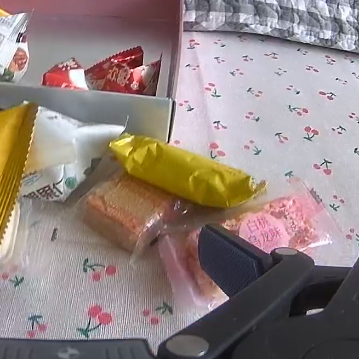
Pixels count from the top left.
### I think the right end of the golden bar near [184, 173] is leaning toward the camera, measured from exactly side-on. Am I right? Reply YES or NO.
YES

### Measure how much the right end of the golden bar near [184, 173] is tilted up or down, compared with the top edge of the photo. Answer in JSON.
{"direction": "down", "degrees": 20}

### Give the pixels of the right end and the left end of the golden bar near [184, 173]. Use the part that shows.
[259, 201] and [109, 145]

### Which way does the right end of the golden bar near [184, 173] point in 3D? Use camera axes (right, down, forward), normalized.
[0.91, 0.35, -0.21]

